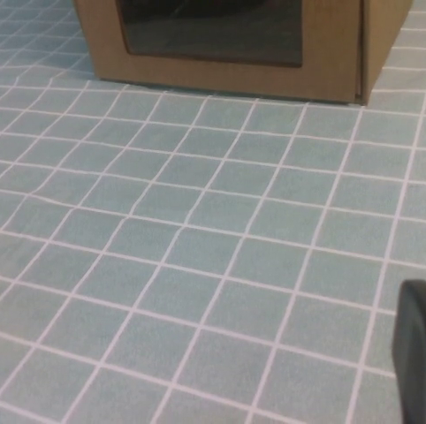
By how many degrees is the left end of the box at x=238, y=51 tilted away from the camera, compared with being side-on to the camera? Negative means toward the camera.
28
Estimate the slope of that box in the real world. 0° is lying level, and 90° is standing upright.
0°.
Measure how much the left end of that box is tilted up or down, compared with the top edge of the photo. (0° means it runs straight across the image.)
Up by 4°.
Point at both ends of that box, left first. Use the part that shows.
x=75, y=40 and x=401, y=61
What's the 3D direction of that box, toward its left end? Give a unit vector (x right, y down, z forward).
(-0.88, -0.18, 0.44)
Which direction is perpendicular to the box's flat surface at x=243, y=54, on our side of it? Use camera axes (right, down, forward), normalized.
(-0.45, 0.63, -0.64)
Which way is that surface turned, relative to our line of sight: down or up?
Down.
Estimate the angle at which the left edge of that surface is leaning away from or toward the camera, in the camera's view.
Away by 27°.
